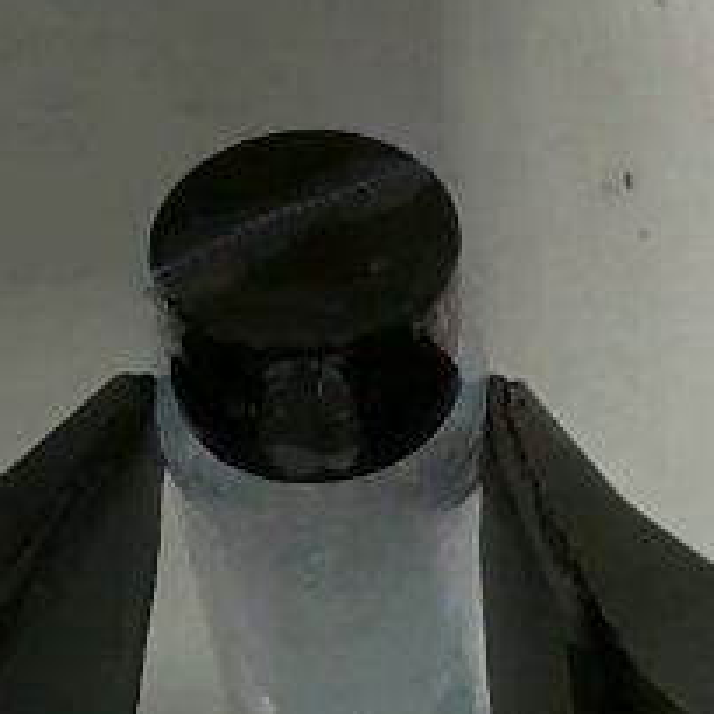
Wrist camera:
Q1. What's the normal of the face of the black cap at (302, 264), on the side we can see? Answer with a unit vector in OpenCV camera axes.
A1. (-0.05, -0.52, -0.85)

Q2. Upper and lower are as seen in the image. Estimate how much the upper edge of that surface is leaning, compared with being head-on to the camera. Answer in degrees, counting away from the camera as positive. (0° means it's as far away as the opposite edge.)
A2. 35

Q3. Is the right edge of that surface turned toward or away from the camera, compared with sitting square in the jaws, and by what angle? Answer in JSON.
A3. {"direction": "toward", "degrees": 2}

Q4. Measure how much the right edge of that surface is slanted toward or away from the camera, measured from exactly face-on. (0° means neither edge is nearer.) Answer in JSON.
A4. {"direction": "toward", "degrees": 6}

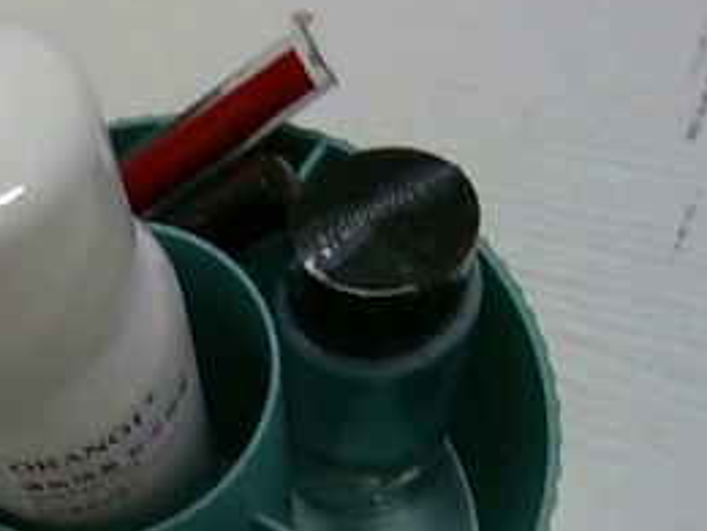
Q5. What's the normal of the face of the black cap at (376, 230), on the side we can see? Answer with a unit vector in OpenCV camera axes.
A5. (0.01, -0.52, -0.85)

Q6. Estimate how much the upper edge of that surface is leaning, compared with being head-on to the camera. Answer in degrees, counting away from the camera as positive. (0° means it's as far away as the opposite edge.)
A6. 33

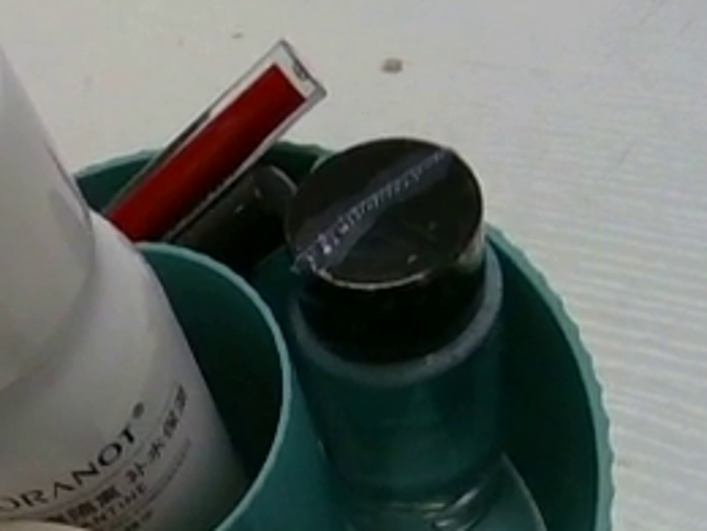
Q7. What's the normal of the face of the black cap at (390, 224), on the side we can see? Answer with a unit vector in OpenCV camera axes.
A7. (-0.14, -0.60, -0.79)

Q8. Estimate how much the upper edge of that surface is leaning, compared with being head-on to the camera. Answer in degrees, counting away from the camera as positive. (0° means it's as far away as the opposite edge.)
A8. 39

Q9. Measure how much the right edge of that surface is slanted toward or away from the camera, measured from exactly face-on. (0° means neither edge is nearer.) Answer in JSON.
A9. {"direction": "toward", "degrees": 9}

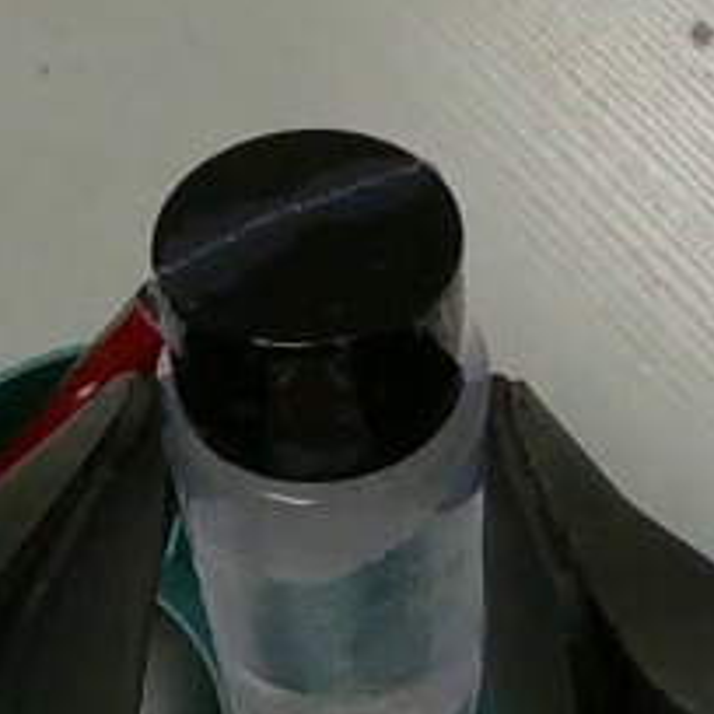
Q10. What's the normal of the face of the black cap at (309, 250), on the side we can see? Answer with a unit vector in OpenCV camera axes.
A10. (0.01, -0.61, -0.79)

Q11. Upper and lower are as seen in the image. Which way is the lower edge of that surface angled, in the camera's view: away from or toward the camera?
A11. toward

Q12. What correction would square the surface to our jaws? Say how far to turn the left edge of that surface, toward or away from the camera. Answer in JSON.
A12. {"turn": "away", "degrees": 1}

